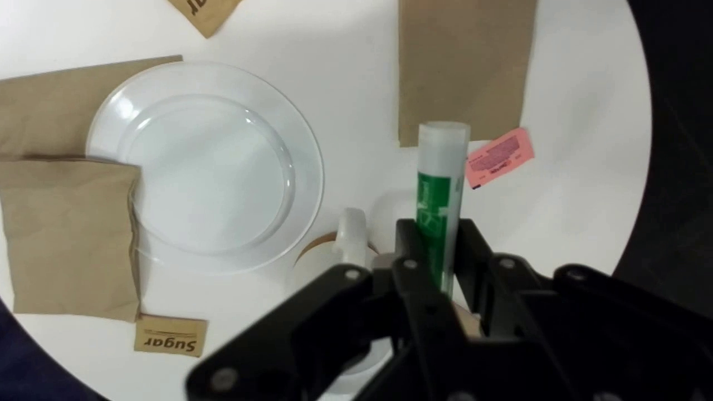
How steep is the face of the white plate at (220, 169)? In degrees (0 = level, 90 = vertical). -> 1°
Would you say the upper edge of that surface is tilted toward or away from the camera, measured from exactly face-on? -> toward
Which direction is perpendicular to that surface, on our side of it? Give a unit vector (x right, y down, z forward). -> [0.08, 0.38, -0.92]
